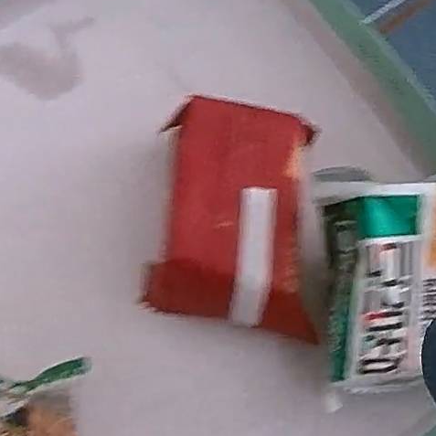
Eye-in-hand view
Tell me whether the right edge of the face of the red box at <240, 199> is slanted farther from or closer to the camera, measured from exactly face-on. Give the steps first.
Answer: Normal (right, down, forward): [0.15, -0.30, -0.94]
Result: farther
